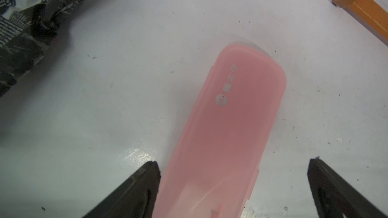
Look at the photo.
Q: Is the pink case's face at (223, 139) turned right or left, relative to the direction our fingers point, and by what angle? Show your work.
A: Normal (right, down, forward): x=-0.02, y=0.09, z=-1.00
Fingers: x=0.17, y=-0.61, z=0.77
Result: right by 13 deg
